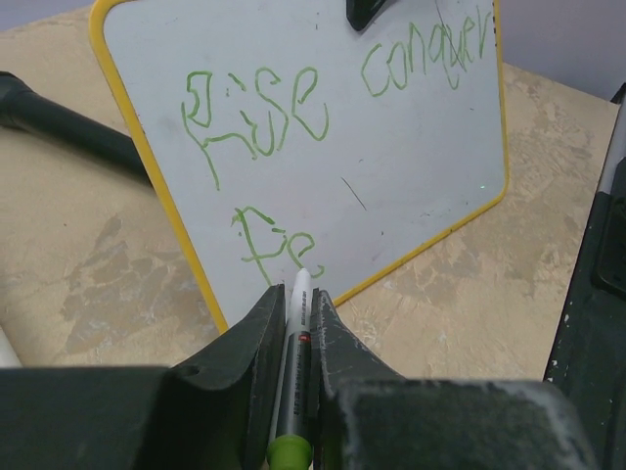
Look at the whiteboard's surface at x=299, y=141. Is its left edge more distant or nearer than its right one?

nearer

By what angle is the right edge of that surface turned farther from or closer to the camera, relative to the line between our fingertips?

32° farther

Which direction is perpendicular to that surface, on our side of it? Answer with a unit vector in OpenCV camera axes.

(0.53, 0.18, -0.83)

